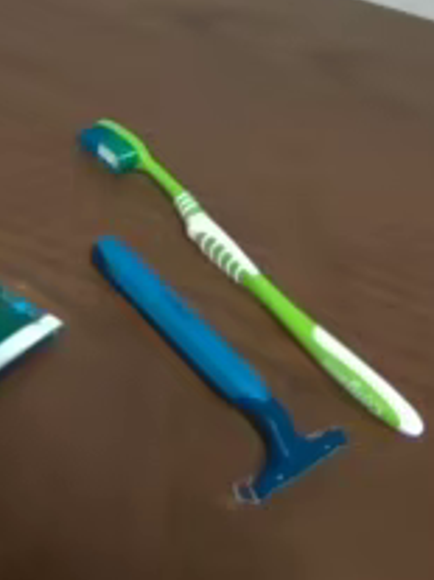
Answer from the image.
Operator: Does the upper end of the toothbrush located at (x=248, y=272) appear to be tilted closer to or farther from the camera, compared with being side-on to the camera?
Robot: Farther
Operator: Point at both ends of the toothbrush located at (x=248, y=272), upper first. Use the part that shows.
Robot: (x=96, y=118) and (x=415, y=440)
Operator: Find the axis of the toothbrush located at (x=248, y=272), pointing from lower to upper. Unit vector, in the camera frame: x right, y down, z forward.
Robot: [-0.63, -0.65, 0.43]
